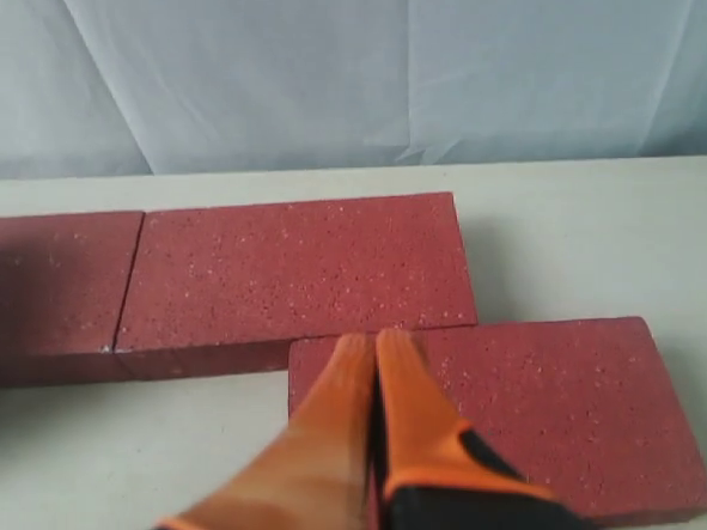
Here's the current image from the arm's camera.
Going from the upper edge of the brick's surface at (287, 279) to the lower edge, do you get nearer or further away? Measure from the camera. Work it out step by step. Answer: Normal (right, down, forward): [-0.05, -0.55, -0.83]
Result: Nearer
